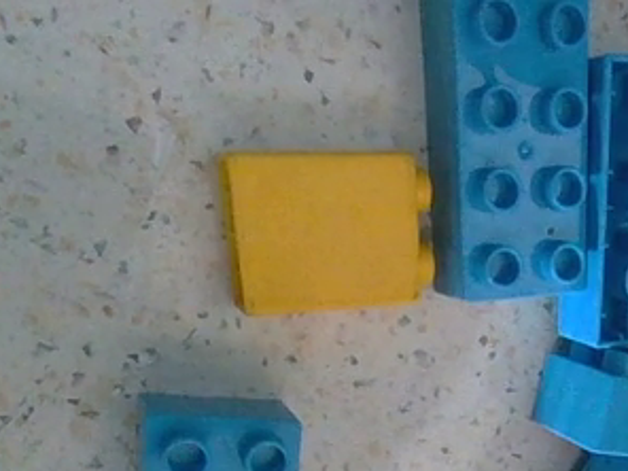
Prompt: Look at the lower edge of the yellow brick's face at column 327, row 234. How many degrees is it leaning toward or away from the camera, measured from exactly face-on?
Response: Away by 3°.

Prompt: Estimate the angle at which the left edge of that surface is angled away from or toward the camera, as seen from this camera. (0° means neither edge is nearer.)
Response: Toward by 14°.

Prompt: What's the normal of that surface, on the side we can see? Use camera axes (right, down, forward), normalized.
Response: [0.23, 0.06, -0.97]

